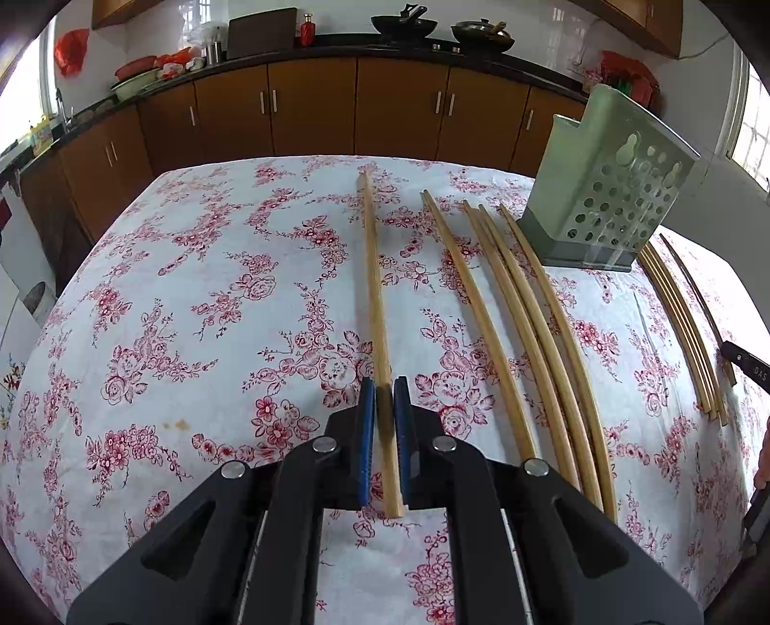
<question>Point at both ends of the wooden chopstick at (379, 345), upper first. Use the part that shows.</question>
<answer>(365, 171) and (395, 517)</answer>
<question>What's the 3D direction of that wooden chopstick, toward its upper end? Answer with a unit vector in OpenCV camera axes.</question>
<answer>(-0.08, -0.78, 0.63)</answer>
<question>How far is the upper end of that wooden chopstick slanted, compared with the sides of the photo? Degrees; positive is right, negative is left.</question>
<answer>-5</answer>
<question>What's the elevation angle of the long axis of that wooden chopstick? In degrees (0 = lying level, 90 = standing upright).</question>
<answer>1 degree.</answer>
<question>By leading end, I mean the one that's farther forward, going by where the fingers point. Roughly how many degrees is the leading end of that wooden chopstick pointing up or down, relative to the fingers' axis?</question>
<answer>36 degrees up.</answer>
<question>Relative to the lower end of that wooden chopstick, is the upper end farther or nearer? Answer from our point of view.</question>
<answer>Farther.</answer>
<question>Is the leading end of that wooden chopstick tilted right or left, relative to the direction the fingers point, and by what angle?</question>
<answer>5 degrees left.</answer>
